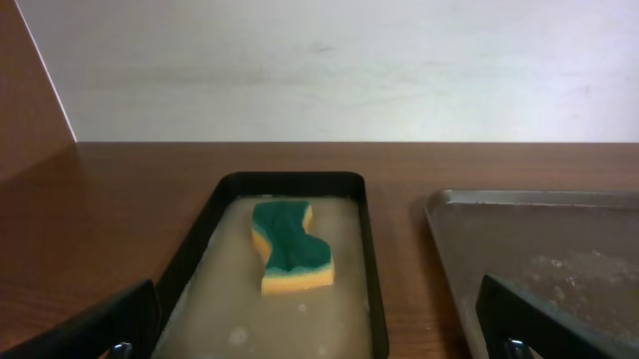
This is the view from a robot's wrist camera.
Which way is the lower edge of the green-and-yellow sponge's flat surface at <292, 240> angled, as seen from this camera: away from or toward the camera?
toward the camera
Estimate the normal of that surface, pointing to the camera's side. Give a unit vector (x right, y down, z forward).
(-0.02, -0.86, -0.51)
